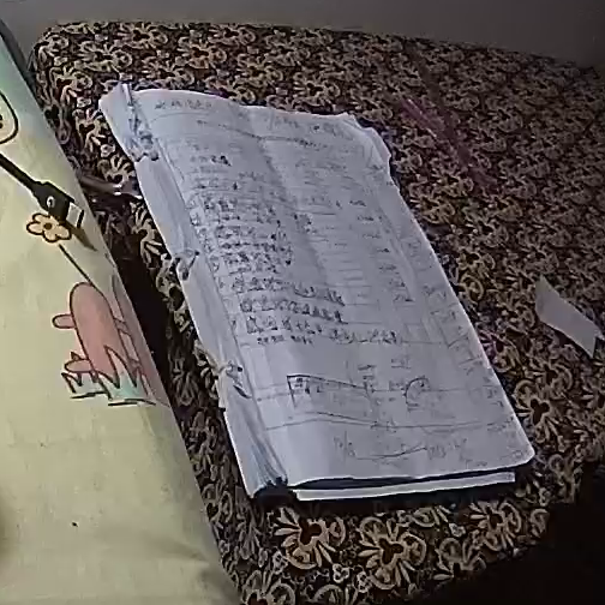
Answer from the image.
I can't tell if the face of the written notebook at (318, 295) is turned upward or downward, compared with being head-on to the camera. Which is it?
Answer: Upward
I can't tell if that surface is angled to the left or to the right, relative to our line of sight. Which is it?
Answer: To the right
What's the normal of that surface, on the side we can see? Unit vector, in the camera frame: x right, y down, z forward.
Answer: [0.47, -0.63, -0.62]
